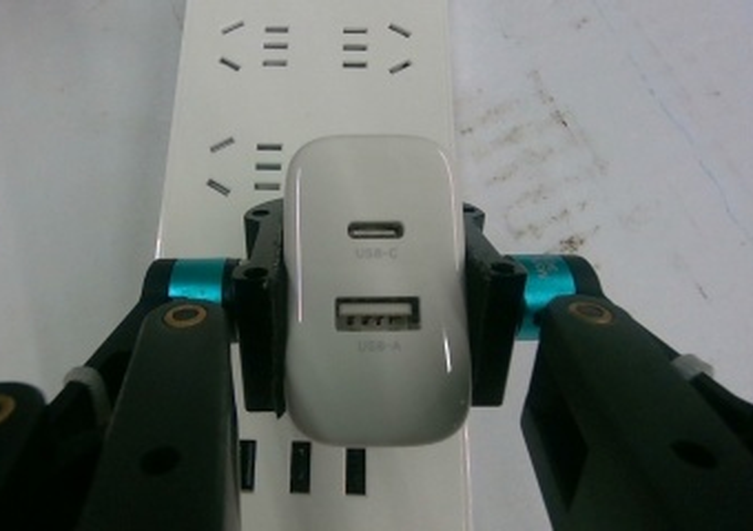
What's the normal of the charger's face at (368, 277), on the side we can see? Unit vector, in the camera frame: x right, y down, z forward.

x=0.09, y=-0.20, z=-0.98

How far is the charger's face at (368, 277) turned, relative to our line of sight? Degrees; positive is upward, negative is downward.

10

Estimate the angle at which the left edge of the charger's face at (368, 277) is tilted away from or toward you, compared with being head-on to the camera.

Toward by 4 degrees.

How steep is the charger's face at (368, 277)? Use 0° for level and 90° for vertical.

3 degrees.

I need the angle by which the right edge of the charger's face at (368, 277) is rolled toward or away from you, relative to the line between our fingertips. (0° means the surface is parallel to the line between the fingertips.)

Toward by 2 degrees.

